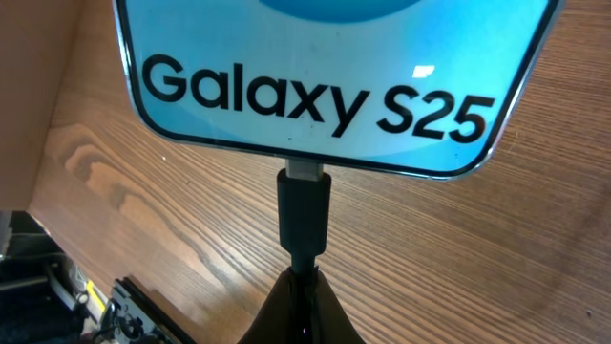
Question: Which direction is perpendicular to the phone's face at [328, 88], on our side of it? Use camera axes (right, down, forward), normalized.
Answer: [-0.13, 0.42, -0.90]

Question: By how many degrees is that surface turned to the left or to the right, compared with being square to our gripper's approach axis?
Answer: 7 deg left

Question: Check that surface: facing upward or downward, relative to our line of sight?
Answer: down

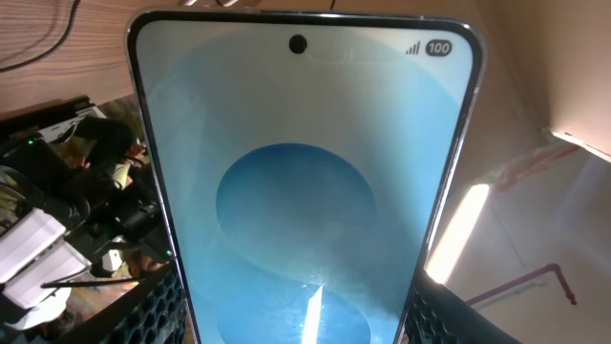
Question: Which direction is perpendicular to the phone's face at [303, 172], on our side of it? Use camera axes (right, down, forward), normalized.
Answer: [-0.04, 0.44, -0.90]

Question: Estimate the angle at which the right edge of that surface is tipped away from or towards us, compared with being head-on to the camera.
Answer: 3 deg towards

